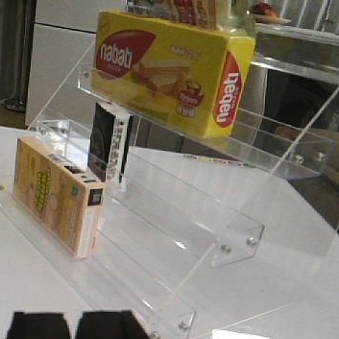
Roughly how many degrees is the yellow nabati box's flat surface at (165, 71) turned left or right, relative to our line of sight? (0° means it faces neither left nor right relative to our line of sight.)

left by 47°

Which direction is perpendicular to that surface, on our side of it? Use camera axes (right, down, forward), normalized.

x=-0.72, y=0.10, z=-0.69

